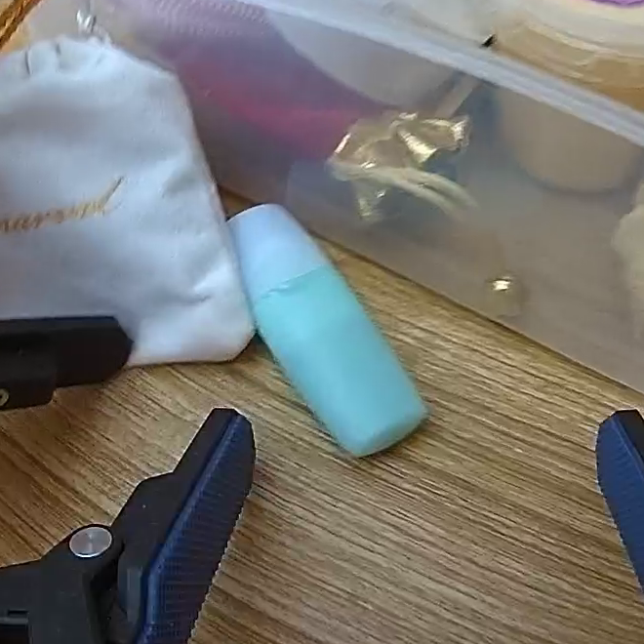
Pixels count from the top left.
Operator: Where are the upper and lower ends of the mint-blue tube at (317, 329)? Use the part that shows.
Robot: (252, 207) and (386, 449)
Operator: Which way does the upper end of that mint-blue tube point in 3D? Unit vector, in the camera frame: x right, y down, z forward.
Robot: x=-0.45, y=-0.81, z=0.37
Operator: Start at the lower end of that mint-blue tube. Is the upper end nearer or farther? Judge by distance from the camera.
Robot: farther
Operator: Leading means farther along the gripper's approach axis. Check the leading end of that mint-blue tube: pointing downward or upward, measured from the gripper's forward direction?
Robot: up
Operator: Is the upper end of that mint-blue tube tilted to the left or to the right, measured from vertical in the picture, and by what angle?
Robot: left by 29 degrees
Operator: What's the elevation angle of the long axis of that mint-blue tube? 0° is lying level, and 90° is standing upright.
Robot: 8 degrees
